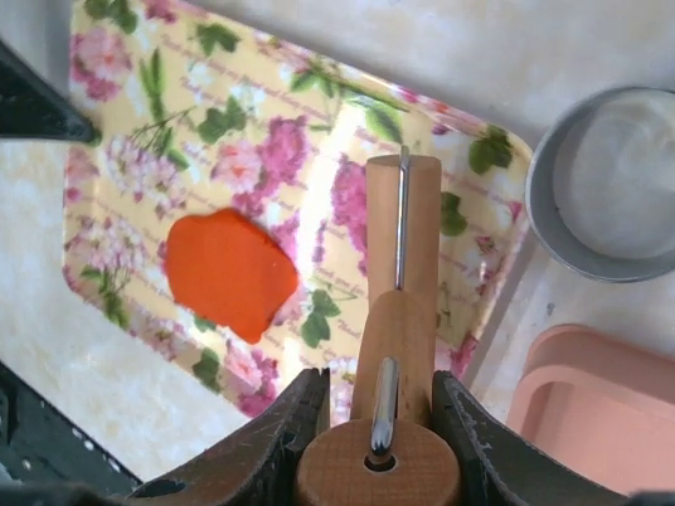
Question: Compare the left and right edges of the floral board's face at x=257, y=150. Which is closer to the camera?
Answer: the right edge

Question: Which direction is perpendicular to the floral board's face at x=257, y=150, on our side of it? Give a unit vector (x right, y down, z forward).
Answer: [-0.54, 0.16, -0.83]

